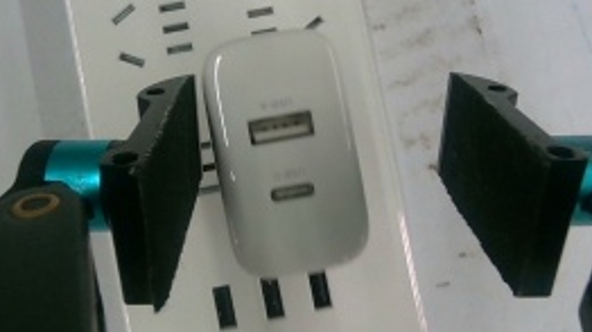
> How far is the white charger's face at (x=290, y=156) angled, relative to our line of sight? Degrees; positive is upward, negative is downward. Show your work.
Normal (right, down, forward): [0.08, 0.04, -1.00]
Result: -1
